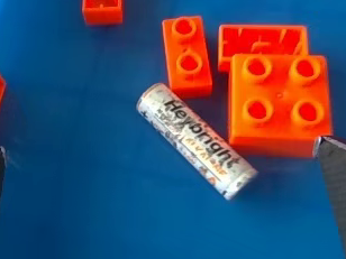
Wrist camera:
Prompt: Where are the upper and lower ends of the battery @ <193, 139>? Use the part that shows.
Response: <146, 90> and <242, 189>

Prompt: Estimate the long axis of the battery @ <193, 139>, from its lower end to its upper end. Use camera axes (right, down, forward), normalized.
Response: x=-0.66, y=-0.69, z=0.28

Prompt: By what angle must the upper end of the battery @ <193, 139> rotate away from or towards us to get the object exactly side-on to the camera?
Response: turn it 14° towards us

